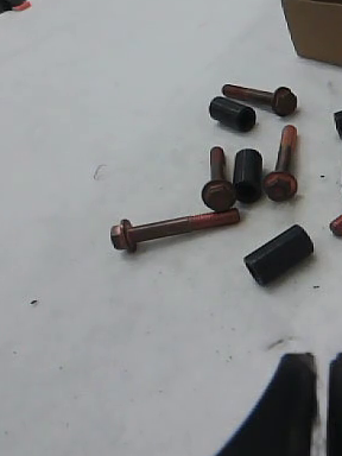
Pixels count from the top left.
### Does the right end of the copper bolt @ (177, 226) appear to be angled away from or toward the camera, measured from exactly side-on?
Toward the camera.

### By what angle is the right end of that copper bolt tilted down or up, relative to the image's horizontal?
11 deg up.

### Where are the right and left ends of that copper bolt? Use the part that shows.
(239, 215) and (111, 239)

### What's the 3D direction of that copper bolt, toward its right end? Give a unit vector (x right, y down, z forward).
x=0.95, y=-0.19, z=-0.24

